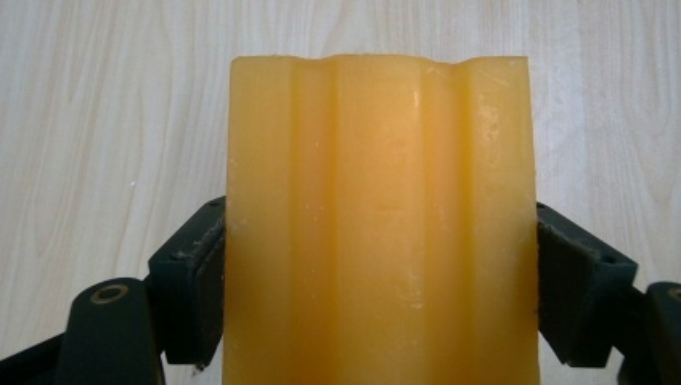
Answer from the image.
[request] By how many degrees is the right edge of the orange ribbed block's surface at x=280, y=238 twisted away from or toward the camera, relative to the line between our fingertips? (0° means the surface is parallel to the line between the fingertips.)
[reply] 1 degree toward
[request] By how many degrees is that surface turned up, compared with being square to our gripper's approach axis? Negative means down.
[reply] 21
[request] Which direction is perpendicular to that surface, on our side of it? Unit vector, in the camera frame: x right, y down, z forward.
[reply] x=-0.01, y=-0.05, z=-1.00
